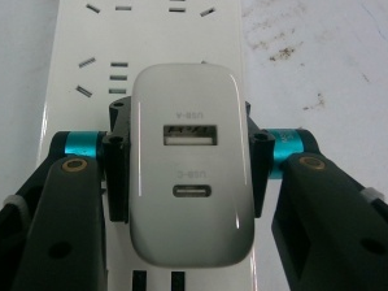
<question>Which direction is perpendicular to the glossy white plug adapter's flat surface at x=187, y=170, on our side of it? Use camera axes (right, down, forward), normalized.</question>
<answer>x=0.13, y=-0.23, z=-0.96</answer>
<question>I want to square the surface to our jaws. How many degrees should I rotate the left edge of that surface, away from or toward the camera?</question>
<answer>Turn it toward the camera by 1 degree.</answer>
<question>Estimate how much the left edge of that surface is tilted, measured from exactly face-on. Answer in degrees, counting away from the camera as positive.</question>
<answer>-6</answer>
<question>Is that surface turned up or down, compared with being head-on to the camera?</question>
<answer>Up.</answer>
